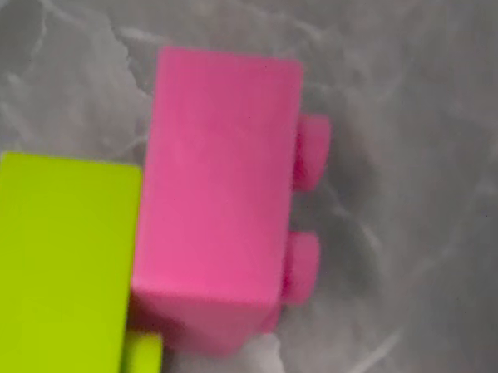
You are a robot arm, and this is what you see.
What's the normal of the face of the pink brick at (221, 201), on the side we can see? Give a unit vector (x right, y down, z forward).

[0.22, -0.50, -0.84]

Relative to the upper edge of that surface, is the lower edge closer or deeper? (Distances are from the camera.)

closer

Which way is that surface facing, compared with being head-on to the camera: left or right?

right

